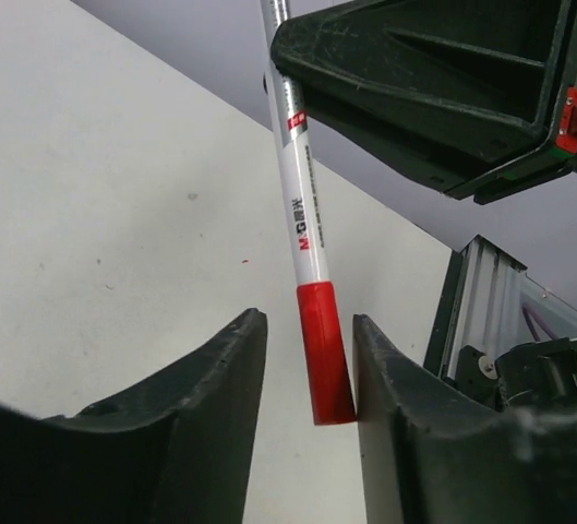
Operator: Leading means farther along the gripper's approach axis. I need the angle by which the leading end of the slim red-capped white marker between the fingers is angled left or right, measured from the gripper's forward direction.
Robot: left by 11 deg
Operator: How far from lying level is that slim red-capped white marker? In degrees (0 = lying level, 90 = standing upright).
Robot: 22 deg
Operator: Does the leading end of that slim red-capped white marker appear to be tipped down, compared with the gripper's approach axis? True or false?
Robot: false
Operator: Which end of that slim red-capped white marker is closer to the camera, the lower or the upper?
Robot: the lower end
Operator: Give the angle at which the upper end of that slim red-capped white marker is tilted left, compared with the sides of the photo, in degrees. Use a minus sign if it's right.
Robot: 8
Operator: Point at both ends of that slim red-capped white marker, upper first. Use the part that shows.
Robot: (279, 55) and (334, 424)
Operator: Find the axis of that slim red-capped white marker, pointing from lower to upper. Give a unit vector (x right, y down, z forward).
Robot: [-0.14, -0.98, 0.16]
